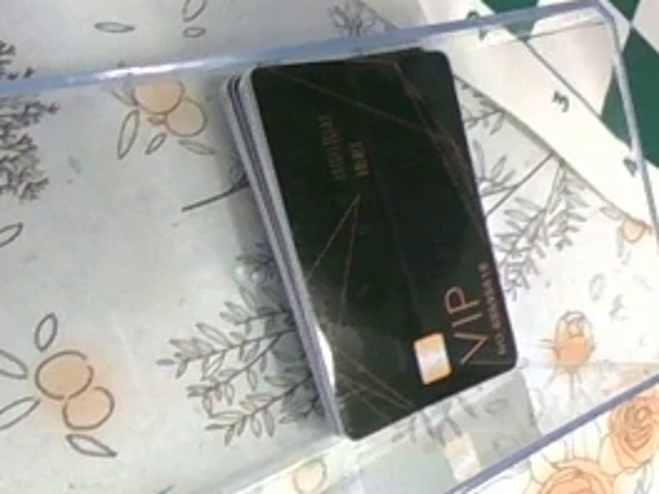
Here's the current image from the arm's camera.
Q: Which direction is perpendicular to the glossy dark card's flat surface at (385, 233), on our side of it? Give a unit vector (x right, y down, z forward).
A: x=0.57, y=-0.04, z=-0.82
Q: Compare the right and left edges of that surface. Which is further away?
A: right
